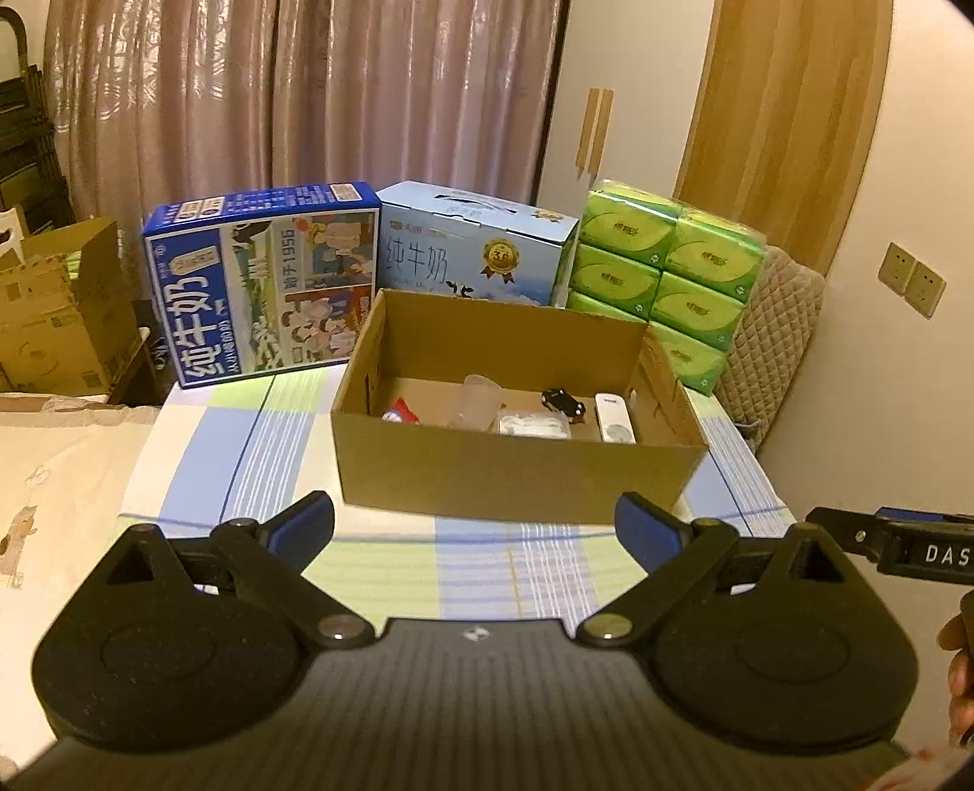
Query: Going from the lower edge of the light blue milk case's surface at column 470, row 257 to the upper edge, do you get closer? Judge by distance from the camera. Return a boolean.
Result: true
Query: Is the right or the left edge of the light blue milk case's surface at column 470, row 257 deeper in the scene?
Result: left
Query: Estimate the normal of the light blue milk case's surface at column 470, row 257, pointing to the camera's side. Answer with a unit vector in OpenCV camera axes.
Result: x=-0.33, y=0.57, z=-0.75
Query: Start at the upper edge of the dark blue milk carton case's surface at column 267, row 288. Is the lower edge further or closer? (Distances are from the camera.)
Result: further
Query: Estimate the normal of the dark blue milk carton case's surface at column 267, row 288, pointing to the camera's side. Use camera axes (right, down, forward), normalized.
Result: x=0.43, y=0.65, z=-0.63
